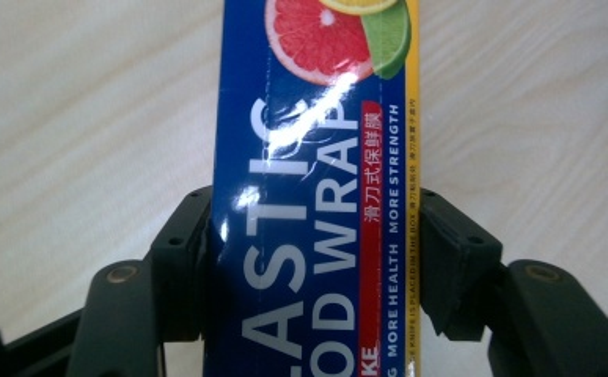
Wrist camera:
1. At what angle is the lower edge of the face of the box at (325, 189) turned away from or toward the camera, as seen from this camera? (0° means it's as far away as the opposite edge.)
toward the camera by 8°
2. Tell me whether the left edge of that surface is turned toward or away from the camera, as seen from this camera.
toward the camera
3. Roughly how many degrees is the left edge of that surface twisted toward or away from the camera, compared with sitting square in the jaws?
toward the camera by 2°
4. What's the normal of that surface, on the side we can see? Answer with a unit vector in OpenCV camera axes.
(0.12, -0.14, -0.98)
